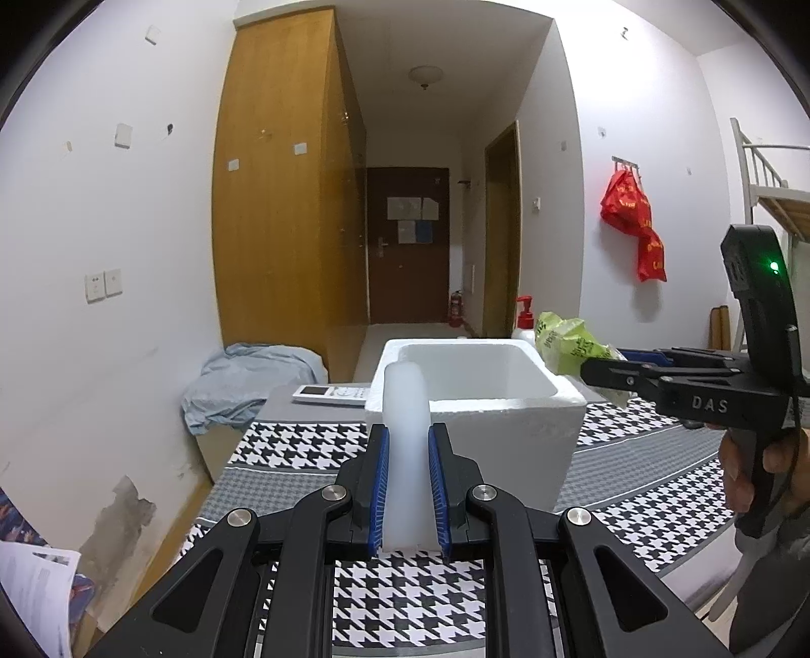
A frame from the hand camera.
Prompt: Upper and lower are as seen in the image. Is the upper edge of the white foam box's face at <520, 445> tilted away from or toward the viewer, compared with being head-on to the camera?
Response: Toward.

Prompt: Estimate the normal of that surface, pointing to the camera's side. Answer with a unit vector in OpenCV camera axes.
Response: x=-0.04, y=0.25, z=-0.97

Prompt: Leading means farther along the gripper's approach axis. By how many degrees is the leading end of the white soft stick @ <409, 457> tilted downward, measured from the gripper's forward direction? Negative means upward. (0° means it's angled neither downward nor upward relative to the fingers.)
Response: -25

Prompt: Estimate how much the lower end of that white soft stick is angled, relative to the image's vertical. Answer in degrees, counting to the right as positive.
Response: 3

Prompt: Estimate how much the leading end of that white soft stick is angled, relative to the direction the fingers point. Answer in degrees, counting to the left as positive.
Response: 2

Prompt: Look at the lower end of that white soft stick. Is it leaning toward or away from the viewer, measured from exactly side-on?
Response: Toward.

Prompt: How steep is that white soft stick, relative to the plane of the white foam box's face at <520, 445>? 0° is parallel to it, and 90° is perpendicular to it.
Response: 68°.

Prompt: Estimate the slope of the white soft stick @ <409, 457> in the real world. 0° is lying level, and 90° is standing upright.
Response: 21°.

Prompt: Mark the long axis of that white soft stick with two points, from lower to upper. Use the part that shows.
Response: <413, 551> and <404, 361>

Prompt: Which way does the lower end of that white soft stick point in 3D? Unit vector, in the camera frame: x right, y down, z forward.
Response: x=0.03, y=0.58, z=-0.81

